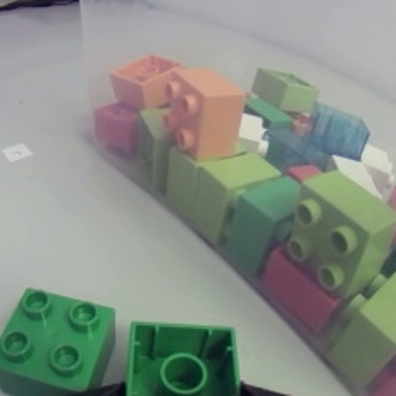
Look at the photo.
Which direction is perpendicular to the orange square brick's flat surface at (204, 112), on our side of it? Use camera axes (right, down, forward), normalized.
[-0.77, 0.35, -0.54]

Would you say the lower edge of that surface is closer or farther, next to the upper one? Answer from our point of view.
Farther.

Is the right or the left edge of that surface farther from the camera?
The left edge.

